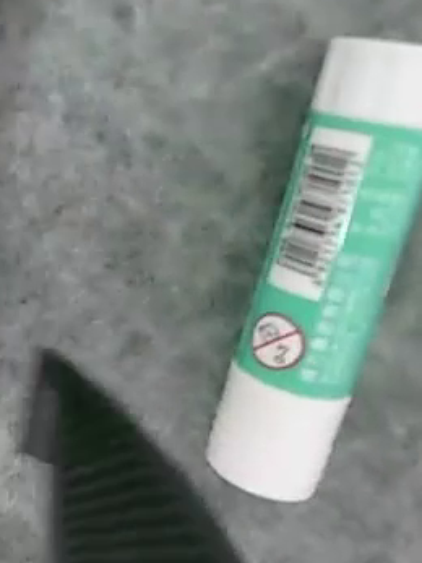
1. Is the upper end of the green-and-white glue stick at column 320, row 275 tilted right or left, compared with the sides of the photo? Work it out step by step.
Ends: upper column 386, row 39; lower column 257, row 496
Result: right
